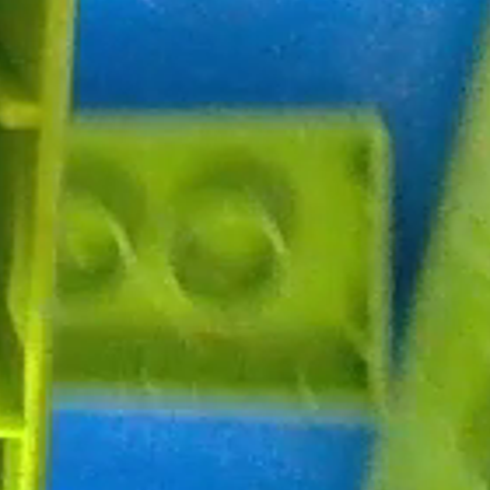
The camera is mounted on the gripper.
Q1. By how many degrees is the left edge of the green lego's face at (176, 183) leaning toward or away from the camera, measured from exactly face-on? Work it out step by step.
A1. Normal (right, down, forward): [0.07, 0.29, -0.96]
Result: 2 degrees toward.

